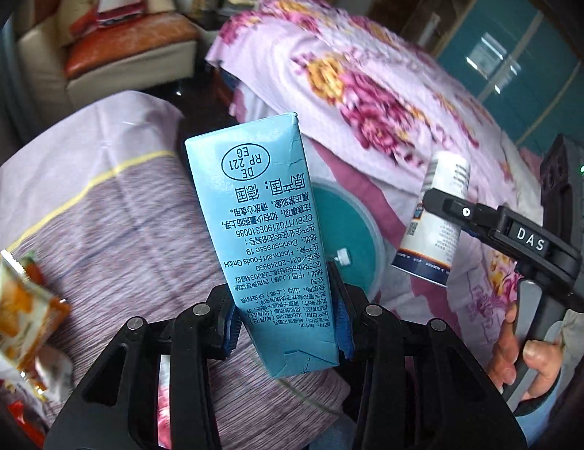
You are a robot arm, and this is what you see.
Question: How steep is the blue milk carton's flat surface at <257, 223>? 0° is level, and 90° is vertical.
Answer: 45 degrees

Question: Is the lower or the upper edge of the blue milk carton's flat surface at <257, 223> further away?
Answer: the lower edge

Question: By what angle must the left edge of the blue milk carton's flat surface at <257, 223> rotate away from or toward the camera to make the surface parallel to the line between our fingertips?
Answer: turn it 5 degrees away from the camera

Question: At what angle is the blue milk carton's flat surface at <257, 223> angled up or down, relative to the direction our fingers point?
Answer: 1 degree down

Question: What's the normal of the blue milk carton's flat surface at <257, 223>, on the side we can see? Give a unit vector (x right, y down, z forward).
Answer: [0.12, 0.33, -0.94]

